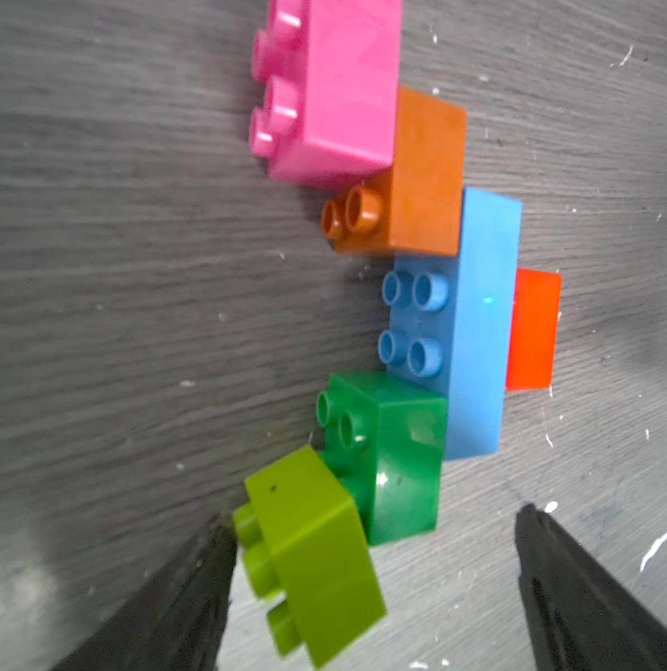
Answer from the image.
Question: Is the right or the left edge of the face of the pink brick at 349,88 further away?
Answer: right

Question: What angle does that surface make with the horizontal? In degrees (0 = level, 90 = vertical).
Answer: 5 degrees

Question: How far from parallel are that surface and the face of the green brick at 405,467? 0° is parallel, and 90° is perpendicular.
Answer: 2 degrees

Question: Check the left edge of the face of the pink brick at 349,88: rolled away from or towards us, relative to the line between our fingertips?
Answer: towards

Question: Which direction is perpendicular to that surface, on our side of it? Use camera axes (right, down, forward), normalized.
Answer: (0.31, 0.15, -0.94)

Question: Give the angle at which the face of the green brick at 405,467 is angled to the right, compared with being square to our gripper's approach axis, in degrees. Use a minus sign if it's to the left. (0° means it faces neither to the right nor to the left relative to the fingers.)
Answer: 24

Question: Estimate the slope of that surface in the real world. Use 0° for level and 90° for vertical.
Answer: 6 degrees

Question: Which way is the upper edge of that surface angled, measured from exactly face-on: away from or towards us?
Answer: towards

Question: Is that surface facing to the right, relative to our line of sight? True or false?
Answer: true

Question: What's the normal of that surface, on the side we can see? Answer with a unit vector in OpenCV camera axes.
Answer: (0.29, 0.15, -0.95)

